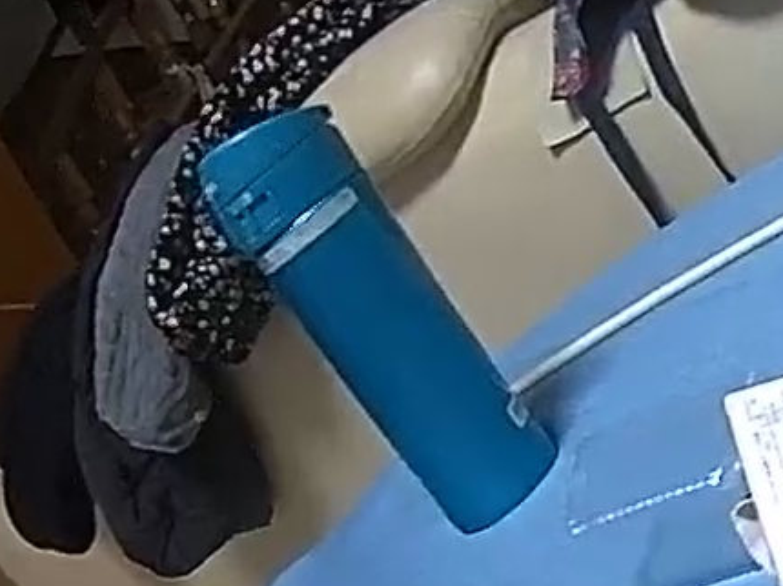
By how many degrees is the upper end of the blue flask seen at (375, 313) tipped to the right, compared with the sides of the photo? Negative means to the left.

-35

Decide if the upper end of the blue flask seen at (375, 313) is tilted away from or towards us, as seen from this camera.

Towards.

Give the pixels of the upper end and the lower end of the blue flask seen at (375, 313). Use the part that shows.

(247, 116) and (516, 505)

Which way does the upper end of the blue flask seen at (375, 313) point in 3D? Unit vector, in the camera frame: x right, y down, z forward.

(-0.59, -0.79, -0.16)

